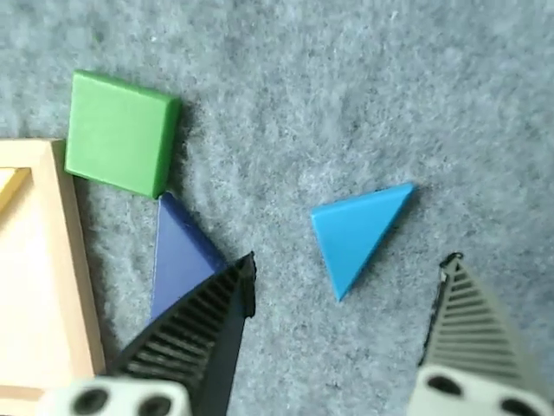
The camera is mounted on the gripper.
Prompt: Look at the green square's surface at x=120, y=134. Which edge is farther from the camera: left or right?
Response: The left edge.

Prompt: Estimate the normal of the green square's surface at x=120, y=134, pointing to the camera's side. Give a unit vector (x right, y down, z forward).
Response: x=-0.17, y=0.27, z=-0.95

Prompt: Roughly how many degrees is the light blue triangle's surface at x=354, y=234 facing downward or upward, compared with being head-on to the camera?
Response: 19 deg downward.

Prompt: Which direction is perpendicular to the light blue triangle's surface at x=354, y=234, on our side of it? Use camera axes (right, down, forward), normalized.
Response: x=-0.14, y=0.27, z=-0.95

